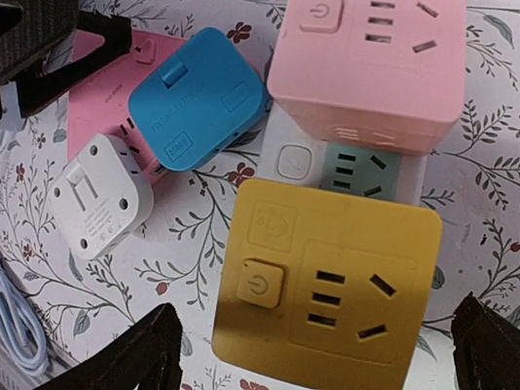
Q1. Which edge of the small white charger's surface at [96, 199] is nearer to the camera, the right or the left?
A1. Right.

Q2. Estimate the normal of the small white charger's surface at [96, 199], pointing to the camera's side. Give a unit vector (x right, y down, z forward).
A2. x=-0.23, y=0.05, z=-0.97

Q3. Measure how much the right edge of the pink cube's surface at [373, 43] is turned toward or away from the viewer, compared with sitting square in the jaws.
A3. Toward by 9°.

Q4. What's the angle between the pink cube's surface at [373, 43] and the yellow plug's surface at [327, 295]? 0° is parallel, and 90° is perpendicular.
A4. 2°.

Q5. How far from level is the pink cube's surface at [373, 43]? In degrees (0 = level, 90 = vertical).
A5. 1°.

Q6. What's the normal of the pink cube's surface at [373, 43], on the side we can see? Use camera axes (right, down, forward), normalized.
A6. x=-0.33, y=-0.06, z=-0.94

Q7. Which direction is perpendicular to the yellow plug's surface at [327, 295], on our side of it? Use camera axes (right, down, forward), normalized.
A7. x=-0.35, y=-0.10, z=-0.93

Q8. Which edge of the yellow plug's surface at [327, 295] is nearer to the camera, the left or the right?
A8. Right.

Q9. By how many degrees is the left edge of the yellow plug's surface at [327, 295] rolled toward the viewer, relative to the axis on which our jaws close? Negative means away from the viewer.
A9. -11

